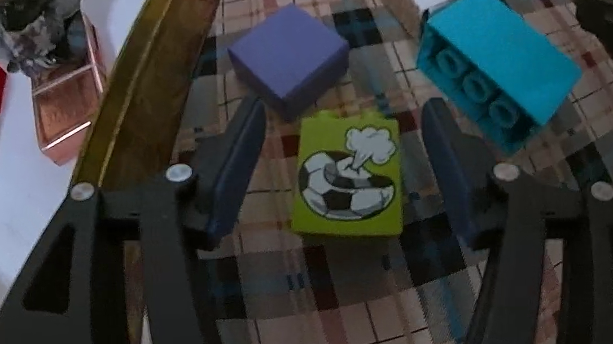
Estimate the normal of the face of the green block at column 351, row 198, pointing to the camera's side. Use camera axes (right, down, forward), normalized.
(-0.15, 0.01, -0.99)
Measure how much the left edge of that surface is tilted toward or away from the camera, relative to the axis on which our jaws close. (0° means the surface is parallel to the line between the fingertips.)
Away from the camera by 4°.
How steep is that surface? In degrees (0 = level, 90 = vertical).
18°.
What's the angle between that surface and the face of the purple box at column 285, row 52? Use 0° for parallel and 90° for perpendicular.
18°.
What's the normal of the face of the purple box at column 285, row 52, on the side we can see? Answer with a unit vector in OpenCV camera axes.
(-0.07, -0.28, -0.96)
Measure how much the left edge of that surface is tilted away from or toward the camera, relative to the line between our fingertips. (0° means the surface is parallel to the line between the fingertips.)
0°.
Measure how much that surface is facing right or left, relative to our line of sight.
Left by 7°.
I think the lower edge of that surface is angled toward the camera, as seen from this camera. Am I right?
Yes.
